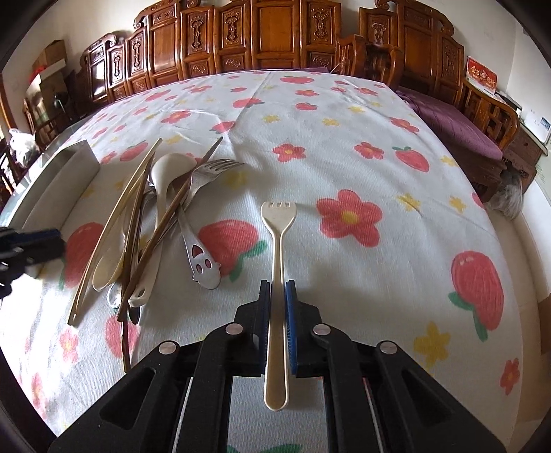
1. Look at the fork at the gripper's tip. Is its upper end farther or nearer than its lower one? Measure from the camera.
farther
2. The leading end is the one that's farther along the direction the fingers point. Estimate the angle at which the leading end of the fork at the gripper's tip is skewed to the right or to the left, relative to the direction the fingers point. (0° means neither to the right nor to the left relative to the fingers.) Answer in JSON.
{"direction": "none", "degrees": 0}
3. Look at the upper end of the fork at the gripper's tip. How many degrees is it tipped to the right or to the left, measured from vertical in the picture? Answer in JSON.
{"direction": "none", "degrees": 0}
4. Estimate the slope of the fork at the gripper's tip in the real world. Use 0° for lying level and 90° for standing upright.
7 degrees
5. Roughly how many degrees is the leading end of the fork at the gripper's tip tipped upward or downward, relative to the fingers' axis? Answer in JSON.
{"direction": "up", "degrees": 34}
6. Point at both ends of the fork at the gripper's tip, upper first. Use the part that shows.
278,201 and 276,411
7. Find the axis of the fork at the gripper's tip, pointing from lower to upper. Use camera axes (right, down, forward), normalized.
(0.01, -0.72, 0.69)
